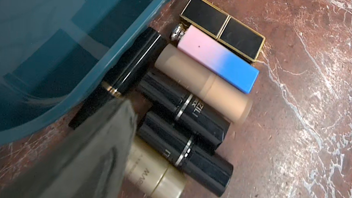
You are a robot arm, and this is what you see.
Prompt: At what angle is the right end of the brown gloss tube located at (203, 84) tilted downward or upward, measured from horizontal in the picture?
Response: down by 36°

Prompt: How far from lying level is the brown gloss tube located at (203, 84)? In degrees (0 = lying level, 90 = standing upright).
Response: 2°

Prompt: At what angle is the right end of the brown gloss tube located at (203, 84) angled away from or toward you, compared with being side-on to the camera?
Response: 0°

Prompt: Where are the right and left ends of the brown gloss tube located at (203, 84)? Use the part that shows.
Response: (247, 116) and (160, 53)

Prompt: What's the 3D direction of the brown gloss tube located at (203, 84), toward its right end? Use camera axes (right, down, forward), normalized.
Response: (0.82, 0.56, -0.05)

